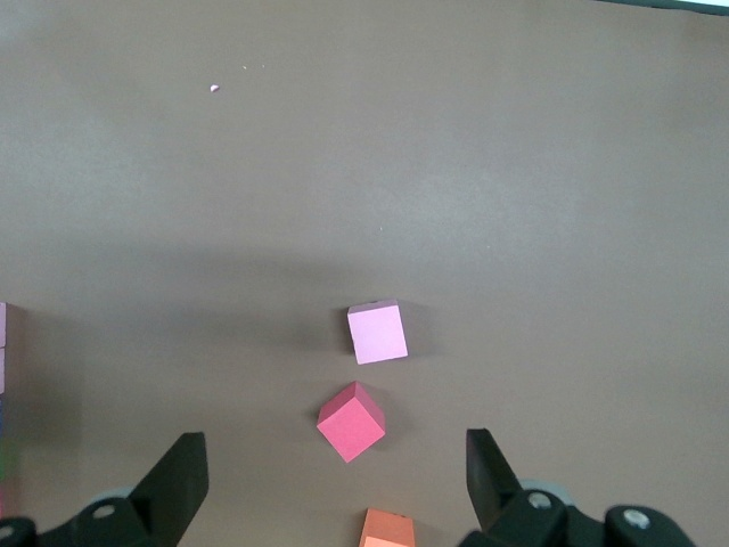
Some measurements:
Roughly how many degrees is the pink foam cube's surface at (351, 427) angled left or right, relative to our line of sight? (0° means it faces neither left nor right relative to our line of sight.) 4 degrees left
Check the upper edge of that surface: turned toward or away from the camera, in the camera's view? toward
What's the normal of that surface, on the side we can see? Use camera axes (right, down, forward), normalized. [-0.04, 0.13, -0.99]
